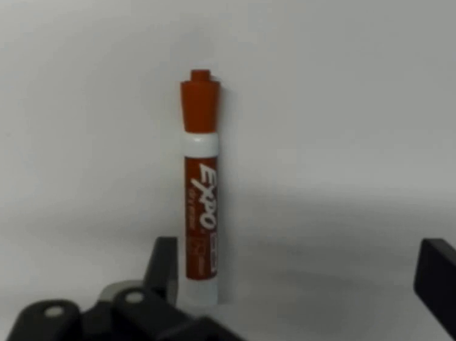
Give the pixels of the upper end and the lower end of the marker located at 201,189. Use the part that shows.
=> 201,70 and 201,306
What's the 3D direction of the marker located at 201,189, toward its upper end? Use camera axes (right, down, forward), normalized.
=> (0.01, -0.99, -0.16)
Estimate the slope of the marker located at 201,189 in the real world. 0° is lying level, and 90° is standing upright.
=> 5 degrees
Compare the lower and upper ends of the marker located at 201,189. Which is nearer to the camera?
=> upper
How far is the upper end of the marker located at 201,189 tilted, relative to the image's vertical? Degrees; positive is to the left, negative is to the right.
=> 0
